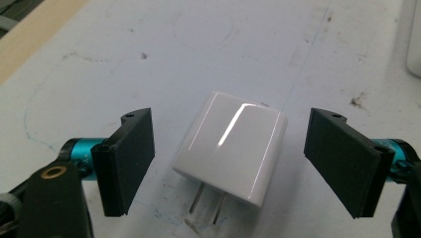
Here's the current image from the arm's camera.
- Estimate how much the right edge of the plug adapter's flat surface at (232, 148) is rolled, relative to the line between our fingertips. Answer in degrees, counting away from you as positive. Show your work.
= Normal (right, down, forward): (-0.10, -0.38, -0.92)
Line between the fingertips: (1.00, 0.00, 0.00)
Result: -5
